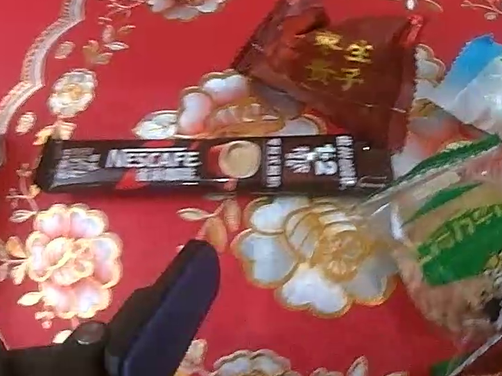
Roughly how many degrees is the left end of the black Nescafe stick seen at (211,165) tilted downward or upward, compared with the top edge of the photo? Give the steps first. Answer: Ends: left (33,161); right (391,164)
Result: 0 degrees.
